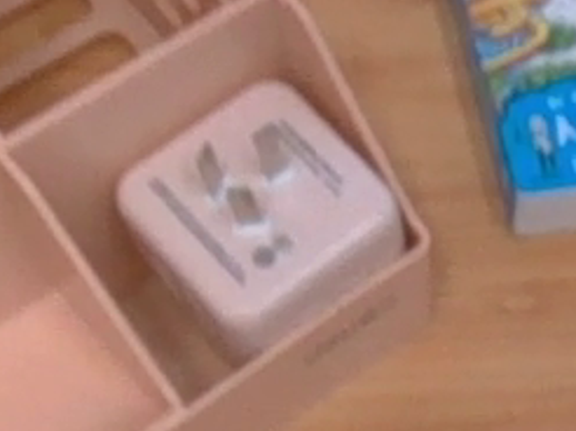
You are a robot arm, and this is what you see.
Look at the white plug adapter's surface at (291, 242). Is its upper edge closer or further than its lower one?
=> Further.
